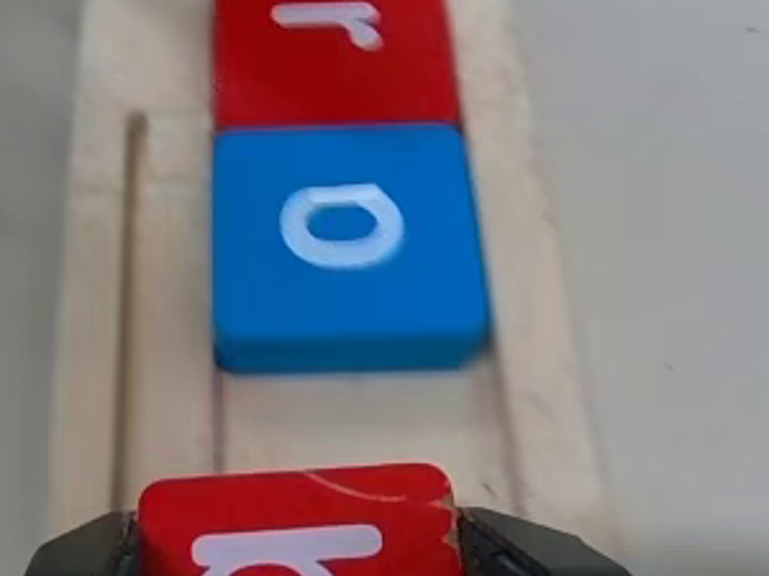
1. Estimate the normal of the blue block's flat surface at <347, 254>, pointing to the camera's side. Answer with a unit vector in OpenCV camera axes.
[0.08, -0.56, -0.82]
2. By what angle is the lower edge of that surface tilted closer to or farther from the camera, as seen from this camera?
closer to the camera by 36°
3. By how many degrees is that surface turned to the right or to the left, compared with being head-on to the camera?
to the right by 3°
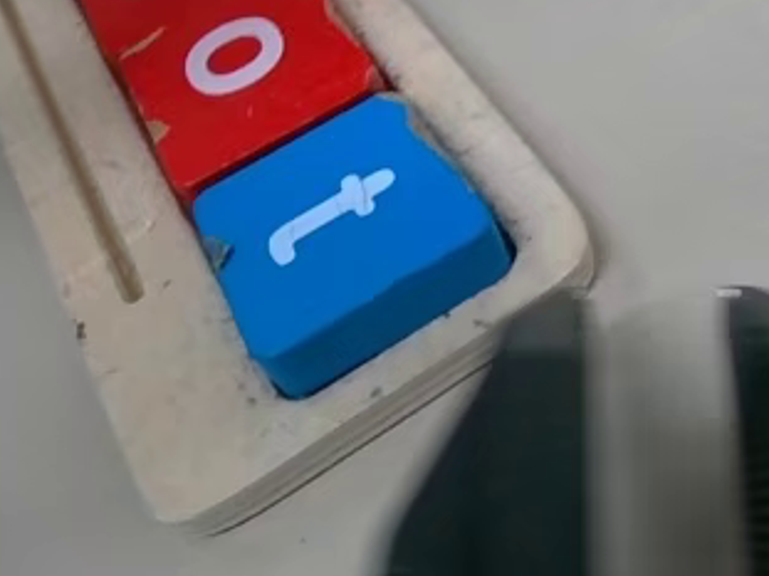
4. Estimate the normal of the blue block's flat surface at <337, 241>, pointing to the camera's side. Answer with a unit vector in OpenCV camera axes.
[-0.31, -0.48, -0.82]
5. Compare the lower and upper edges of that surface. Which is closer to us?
the lower edge
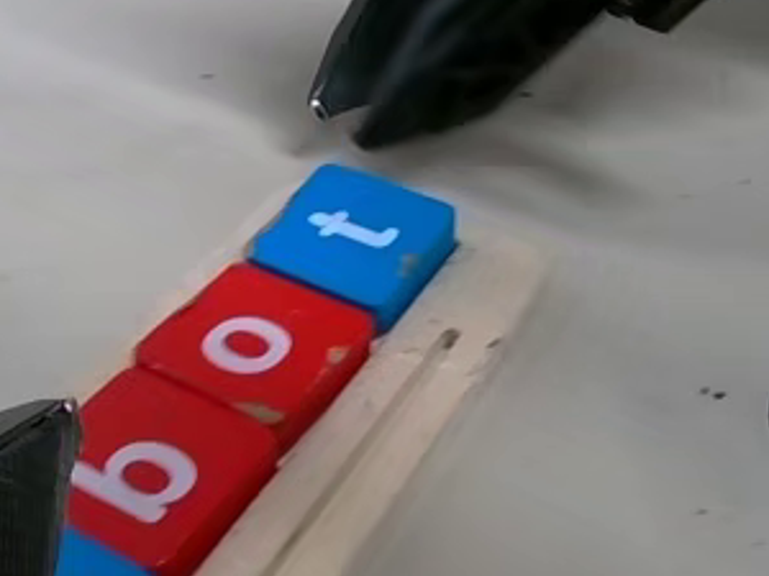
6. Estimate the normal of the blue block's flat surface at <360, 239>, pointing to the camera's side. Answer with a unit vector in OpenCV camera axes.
[0.05, -0.74, -0.67]
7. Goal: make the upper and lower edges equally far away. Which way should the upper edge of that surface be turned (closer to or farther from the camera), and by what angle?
turn it closer to the camera by 50°
